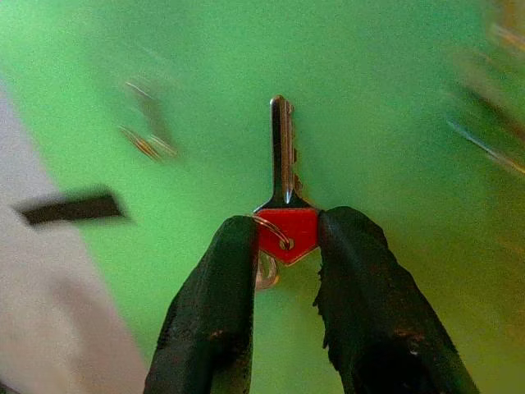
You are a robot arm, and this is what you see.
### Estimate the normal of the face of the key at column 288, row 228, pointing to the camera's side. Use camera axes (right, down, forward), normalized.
[-0.16, 0.17, -0.97]

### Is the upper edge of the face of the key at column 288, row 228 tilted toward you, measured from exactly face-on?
Yep.

